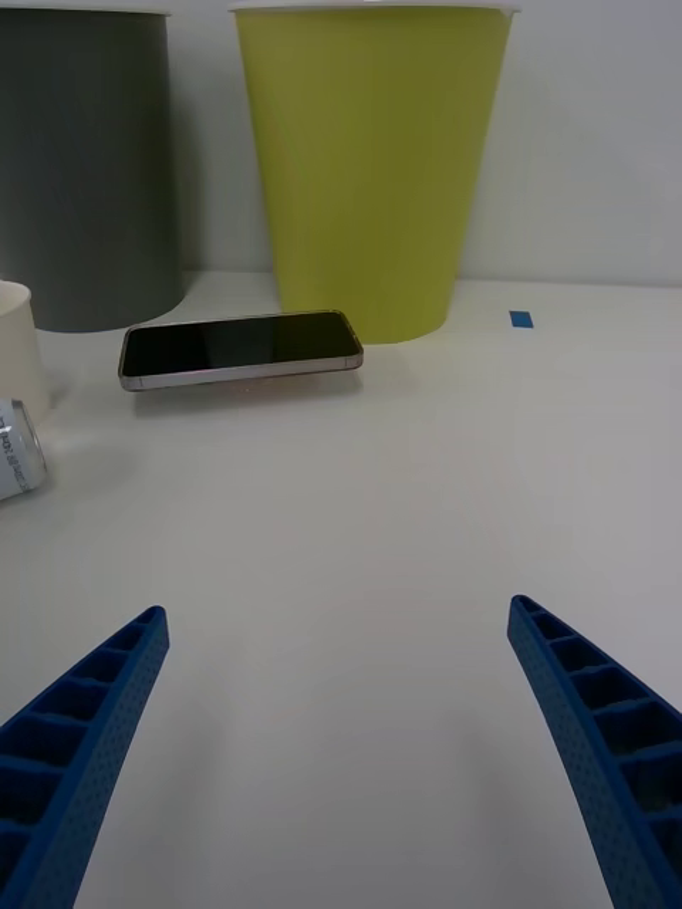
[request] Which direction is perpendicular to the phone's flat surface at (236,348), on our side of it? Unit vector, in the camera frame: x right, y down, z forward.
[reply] x=0.00, y=-0.79, z=-0.61
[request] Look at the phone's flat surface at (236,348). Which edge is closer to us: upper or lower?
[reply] Lower.
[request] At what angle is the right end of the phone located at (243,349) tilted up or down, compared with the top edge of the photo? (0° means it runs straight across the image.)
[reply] Up by 5°.
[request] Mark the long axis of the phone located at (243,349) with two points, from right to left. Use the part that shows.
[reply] (362,338) and (117,361)
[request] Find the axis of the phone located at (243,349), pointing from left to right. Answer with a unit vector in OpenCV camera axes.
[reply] x=0.98, y=-0.12, z=0.17
